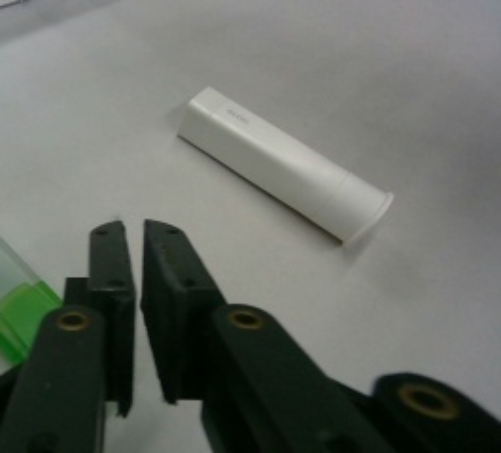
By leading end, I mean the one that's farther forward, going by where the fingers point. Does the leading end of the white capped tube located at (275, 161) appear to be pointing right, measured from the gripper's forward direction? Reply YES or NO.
NO
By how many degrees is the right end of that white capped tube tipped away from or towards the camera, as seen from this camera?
Towards by 5°
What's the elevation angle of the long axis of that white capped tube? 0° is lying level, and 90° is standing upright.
4°
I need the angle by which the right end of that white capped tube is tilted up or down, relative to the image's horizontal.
Down by 32°
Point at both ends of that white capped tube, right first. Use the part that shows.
(375, 224) and (186, 105)
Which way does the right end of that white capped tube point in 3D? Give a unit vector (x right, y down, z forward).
(0.80, 0.59, -0.04)
